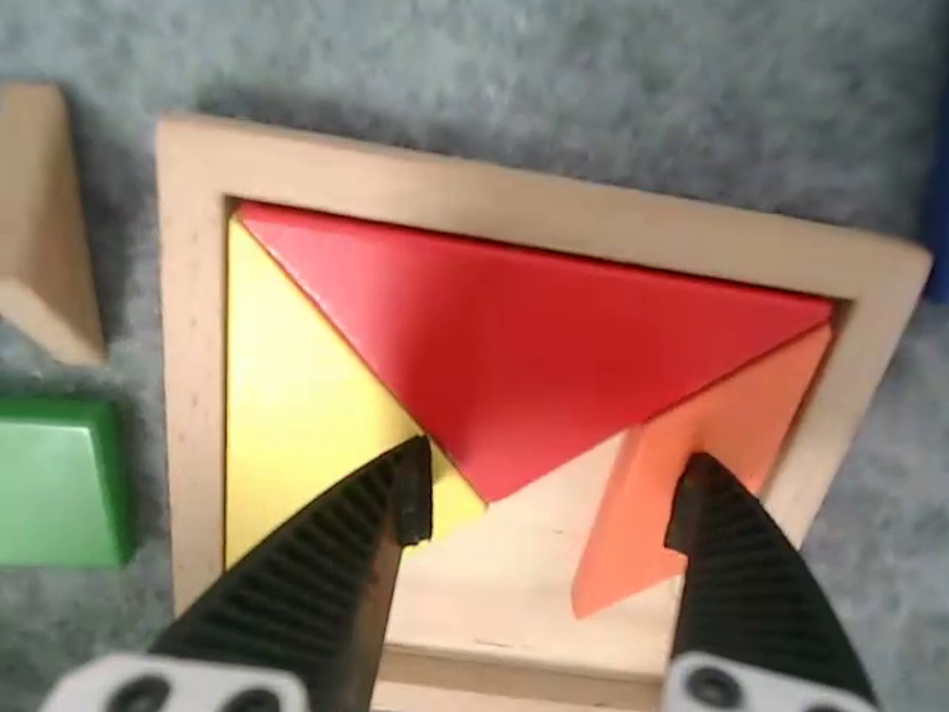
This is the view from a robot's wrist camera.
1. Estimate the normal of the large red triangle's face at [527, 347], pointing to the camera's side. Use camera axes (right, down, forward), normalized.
(-0.07, 0.49, -0.87)
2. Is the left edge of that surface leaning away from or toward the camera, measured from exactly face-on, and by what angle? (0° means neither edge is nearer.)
0 degrees.
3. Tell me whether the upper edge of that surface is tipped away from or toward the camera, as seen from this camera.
Toward.
